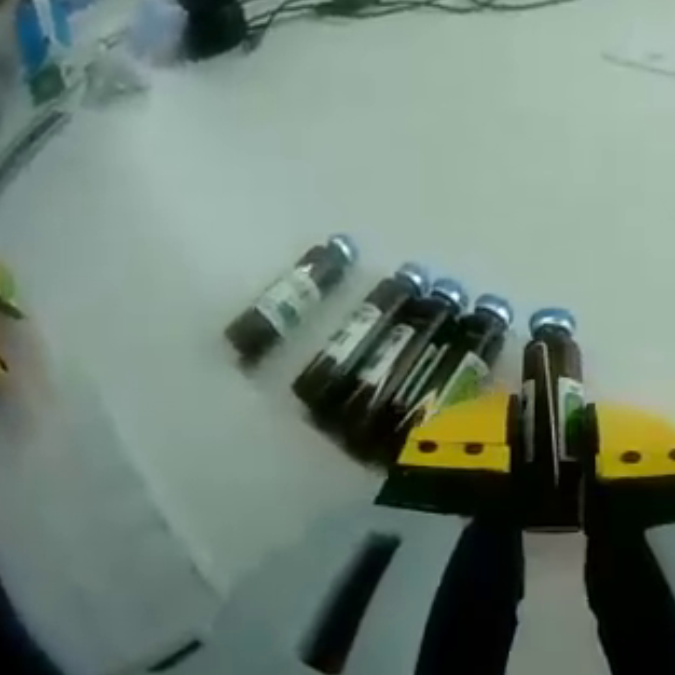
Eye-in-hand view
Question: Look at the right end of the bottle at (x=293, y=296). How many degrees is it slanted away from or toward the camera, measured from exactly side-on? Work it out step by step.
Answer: Ends: right (x=350, y=241); left (x=238, y=351)
Axis, left to right (right, down, forward): [0.67, -0.71, 0.21]
Result: away by 12°

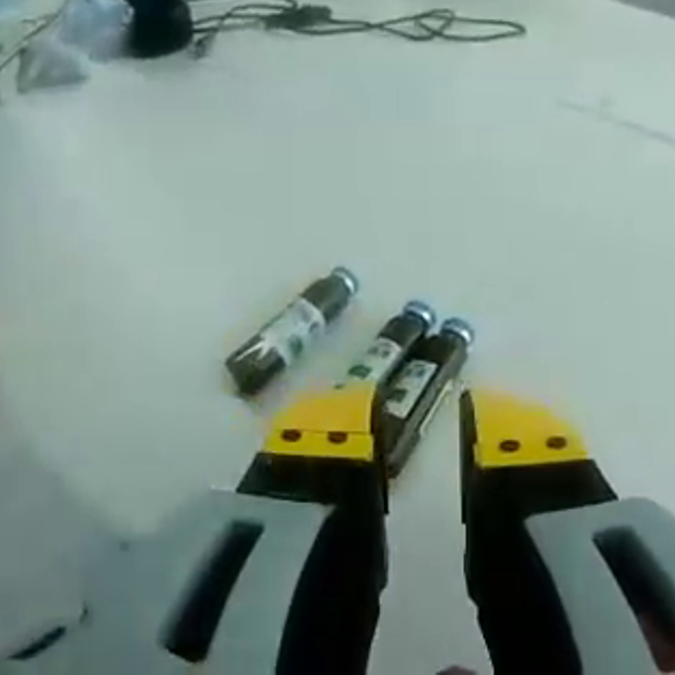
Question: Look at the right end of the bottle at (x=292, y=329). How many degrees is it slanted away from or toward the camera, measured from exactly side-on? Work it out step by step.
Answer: Ends: right (x=352, y=274); left (x=233, y=383)
Axis, left to right (right, down, forward): [0.65, -0.66, 0.38]
Result: away by 20°

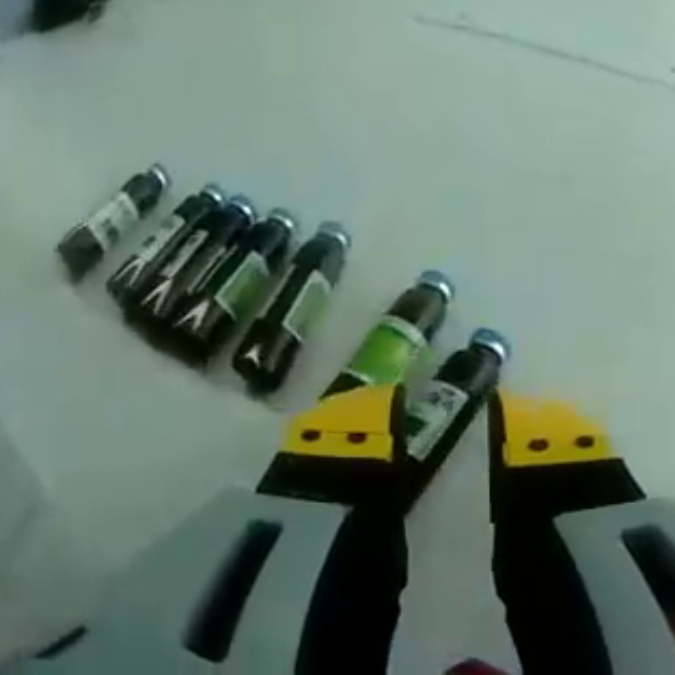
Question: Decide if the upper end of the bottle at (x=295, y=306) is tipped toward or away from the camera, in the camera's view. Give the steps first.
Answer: Ends: upper (x=343, y=226); lower (x=249, y=386)
Axis, lower to upper (right, down, forward): [0.42, -0.82, 0.40]
Result: away

